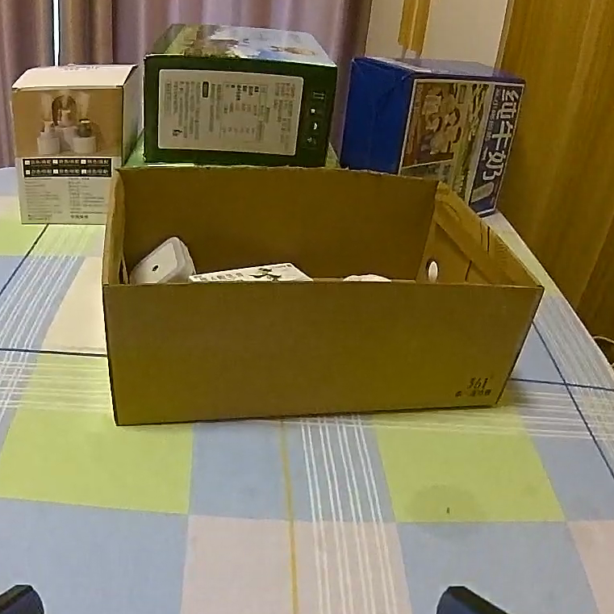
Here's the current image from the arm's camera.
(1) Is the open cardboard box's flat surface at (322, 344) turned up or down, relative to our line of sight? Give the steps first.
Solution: Normal (right, down, forward): x=0.23, y=0.57, z=-0.79
Result: Down
